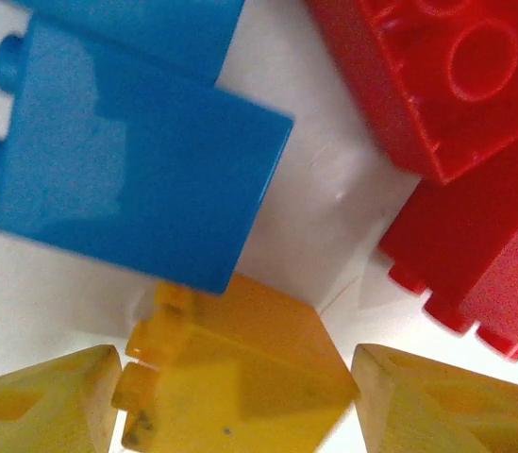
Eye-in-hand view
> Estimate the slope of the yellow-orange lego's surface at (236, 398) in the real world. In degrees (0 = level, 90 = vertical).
5 degrees
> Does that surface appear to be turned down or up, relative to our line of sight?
down
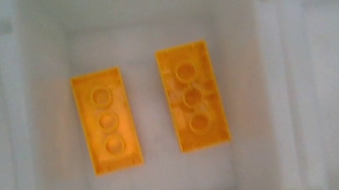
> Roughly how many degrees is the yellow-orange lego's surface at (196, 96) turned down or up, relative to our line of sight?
up by 7 degrees
